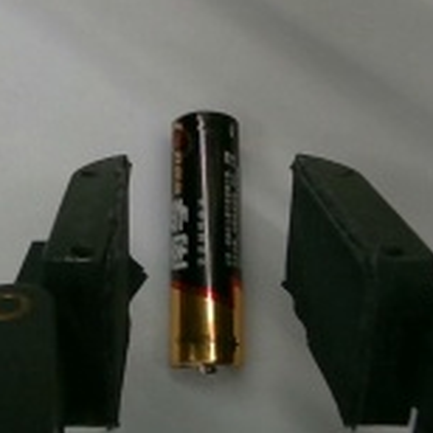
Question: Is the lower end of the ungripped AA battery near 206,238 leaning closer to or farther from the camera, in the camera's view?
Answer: closer

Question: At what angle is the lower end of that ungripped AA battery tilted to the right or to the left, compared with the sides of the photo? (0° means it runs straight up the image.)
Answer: right by 1 degree

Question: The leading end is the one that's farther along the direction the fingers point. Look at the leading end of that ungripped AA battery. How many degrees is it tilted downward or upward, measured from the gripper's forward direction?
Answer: up by 52 degrees

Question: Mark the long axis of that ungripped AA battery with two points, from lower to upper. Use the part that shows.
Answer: 208,372 and 204,110

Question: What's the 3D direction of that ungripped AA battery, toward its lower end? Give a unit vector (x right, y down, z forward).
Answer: x=0.02, y=0.96, z=-0.27

